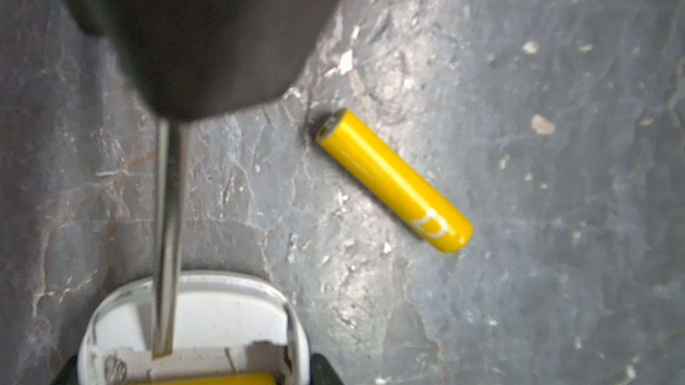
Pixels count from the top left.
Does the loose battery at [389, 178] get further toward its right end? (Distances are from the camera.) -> yep
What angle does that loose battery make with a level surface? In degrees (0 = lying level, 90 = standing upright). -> 0°
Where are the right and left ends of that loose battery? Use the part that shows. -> [461, 248] and [327, 117]
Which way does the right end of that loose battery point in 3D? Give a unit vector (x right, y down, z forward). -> x=0.66, y=0.64, z=0.39
